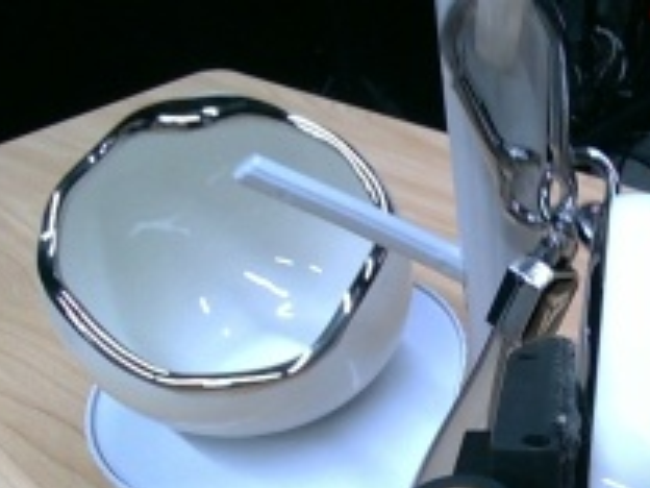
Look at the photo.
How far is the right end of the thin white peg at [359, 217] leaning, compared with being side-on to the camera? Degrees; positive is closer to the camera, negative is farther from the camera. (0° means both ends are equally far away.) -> -7
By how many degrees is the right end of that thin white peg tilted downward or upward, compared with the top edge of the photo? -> 24° down
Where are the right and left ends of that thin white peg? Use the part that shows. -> [466, 266] and [238, 163]
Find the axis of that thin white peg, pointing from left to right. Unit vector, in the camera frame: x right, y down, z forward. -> (0.92, 0.38, 0.10)
